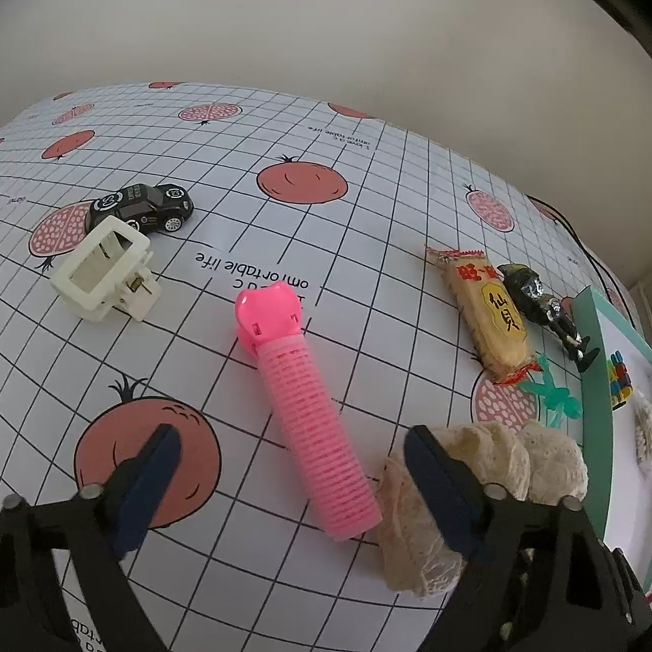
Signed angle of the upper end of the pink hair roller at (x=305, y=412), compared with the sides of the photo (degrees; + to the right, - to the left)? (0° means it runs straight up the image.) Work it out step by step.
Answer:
Ends: upper (x=253, y=286); lower (x=358, y=536)
Result: -23
